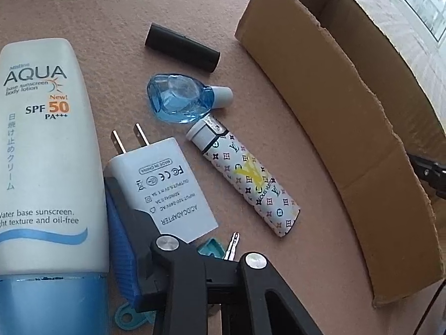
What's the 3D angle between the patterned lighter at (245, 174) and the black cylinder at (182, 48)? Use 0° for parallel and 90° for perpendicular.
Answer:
26 deg.
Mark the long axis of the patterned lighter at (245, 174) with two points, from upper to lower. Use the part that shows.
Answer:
(195, 123) and (292, 227)
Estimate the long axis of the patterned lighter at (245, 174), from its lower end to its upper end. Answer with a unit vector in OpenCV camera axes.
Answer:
[-0.72, -0.69, -0.04]
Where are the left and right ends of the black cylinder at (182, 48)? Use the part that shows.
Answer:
(148, 33) and (217, 65)
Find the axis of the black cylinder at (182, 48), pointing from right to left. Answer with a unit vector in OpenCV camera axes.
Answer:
[-0.84, -0.39, -0.36]
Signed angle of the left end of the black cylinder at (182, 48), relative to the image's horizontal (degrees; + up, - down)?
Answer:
25
